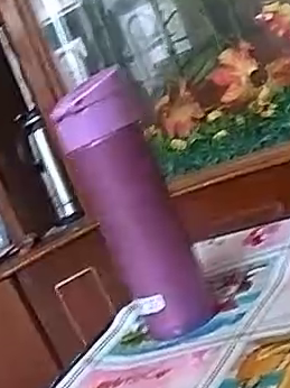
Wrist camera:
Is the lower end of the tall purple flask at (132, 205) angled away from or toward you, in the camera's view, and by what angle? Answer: 7 degrees away from me
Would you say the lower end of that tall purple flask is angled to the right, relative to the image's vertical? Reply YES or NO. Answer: YES
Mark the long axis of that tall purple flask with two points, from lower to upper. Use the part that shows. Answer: (185, 334) and (83, 77)
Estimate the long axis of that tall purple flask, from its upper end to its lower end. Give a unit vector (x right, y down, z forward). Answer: [0.38, 0.92, 0.11]
